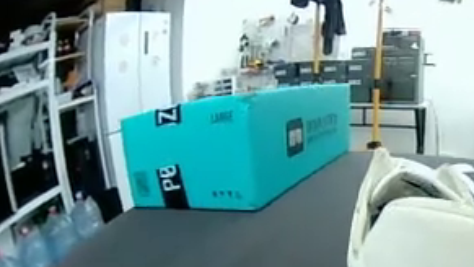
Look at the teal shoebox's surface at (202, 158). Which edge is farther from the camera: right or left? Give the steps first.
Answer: Normal (right, down, forward): (-0.57, 0.17, -0.81)
Result: left
